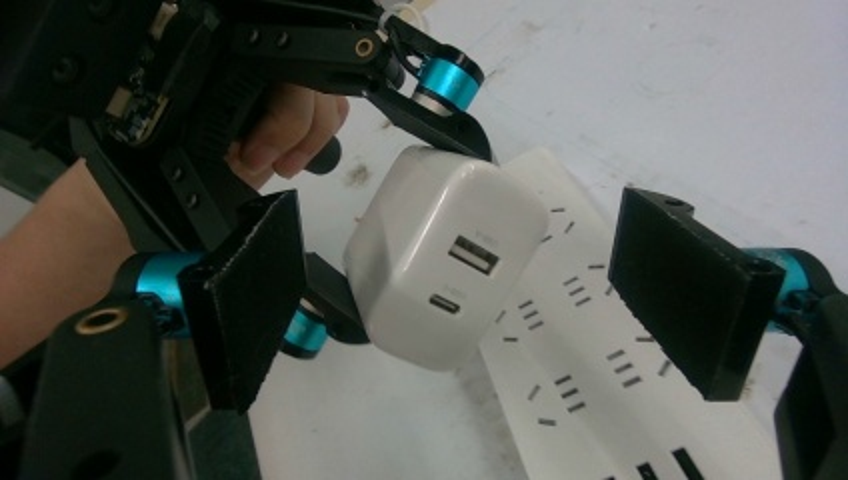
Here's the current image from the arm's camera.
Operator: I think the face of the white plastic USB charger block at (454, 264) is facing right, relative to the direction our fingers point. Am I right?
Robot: Yep
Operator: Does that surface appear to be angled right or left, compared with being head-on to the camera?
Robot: Right
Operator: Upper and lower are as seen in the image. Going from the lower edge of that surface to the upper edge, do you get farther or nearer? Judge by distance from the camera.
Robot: Nearer
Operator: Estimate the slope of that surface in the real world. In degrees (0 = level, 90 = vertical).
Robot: 59 deg
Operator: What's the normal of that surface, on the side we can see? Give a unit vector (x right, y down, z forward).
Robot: x=0.15, y=0.21, z=-0.97
